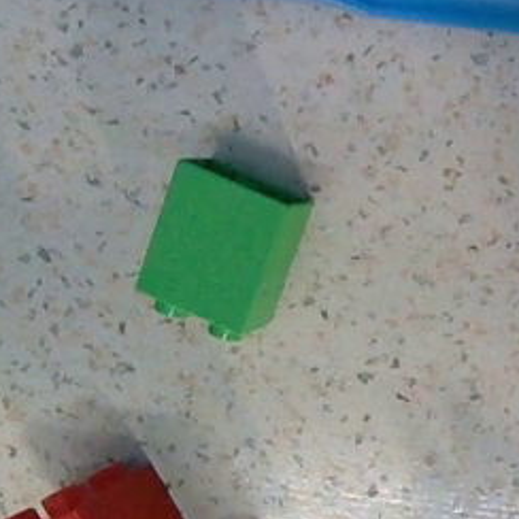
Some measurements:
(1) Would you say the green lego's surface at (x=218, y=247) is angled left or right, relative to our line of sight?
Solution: Left
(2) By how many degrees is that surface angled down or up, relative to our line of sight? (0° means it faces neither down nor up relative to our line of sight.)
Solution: 7 degrees down
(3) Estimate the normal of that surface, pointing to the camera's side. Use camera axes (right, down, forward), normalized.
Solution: x=-0.44, y=0.12, z=-0.89
